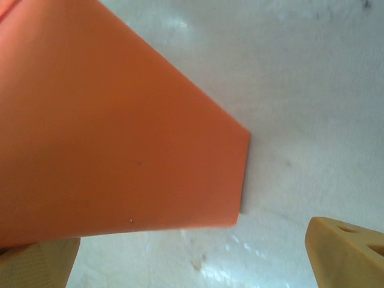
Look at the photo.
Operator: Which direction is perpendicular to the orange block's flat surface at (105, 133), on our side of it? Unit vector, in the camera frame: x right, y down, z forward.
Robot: (0.79, 0.14, -0.60)
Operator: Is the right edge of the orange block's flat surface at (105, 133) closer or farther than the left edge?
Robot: Farther.
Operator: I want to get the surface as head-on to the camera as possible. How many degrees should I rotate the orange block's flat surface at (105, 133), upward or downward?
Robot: Turn it 8 degrees upward.
